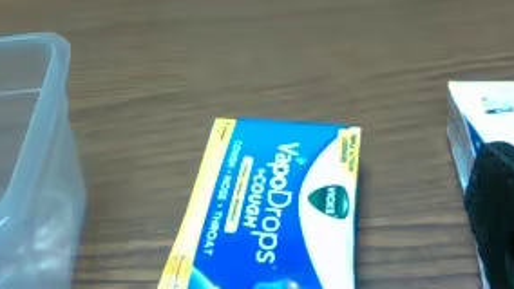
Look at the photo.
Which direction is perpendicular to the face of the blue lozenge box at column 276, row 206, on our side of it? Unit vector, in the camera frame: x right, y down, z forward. x=-0.08, y=-0.73, z=-0.68
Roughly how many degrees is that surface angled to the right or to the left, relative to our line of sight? 5 degrees left
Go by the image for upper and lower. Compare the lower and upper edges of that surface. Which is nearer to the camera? lower
